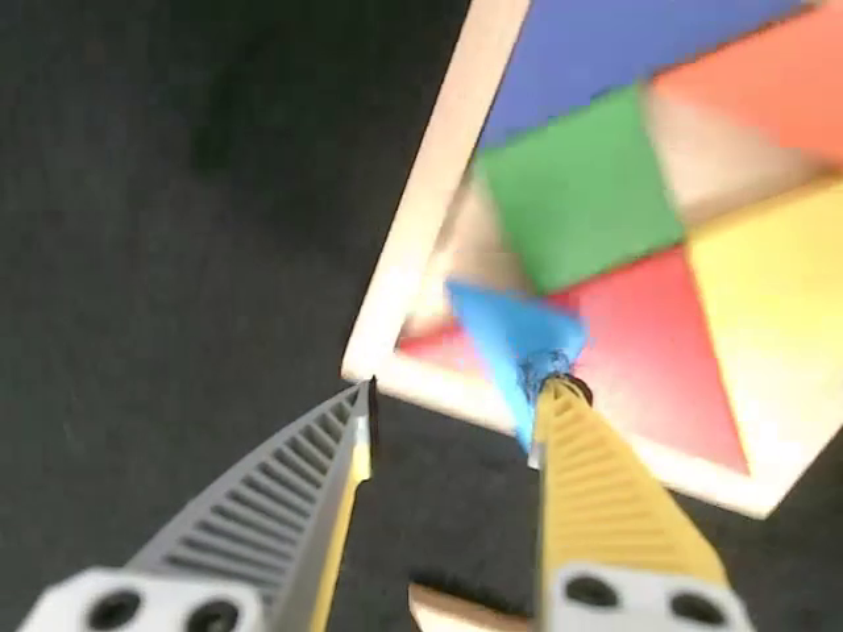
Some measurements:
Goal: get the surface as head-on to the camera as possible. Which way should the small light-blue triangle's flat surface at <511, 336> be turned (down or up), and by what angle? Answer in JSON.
{"turn": "up", "degrees": 23}
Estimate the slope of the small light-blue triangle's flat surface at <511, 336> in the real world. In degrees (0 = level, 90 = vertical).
4°
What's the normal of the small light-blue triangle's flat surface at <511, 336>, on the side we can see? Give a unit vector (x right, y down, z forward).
(-0.07, 0.36, -0.93)
